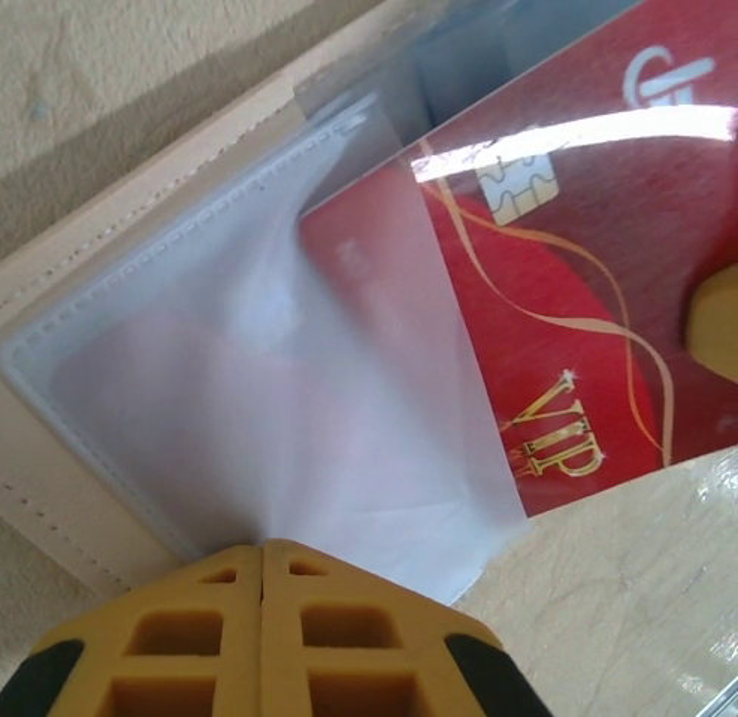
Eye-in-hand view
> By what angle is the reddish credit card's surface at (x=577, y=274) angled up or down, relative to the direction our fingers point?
down by 11°
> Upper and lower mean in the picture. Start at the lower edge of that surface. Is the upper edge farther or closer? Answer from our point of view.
closer
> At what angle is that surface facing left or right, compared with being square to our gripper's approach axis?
left by 1°
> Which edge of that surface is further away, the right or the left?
right
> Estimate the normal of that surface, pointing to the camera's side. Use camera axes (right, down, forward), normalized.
(0.13, 0.61, -0.78)
